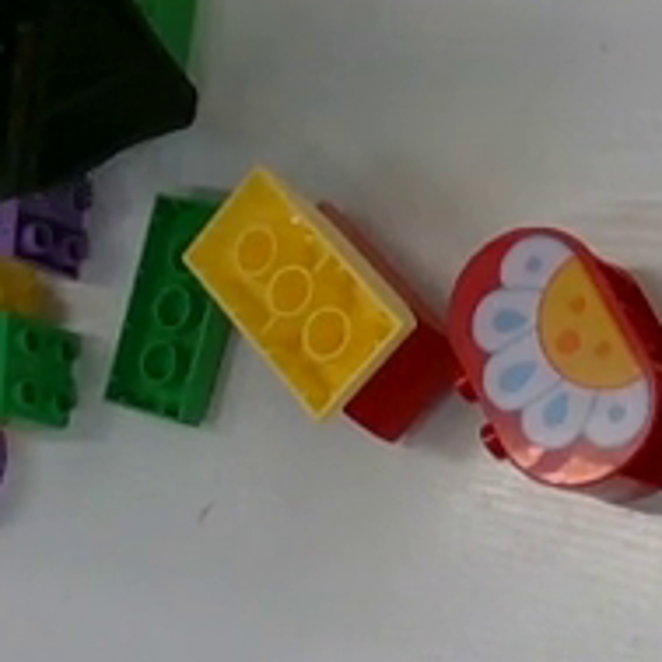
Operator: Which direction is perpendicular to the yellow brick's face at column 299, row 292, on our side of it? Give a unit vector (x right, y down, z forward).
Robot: (-0.51, -0.17, -0.85)
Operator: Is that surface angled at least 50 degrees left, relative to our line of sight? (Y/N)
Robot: N
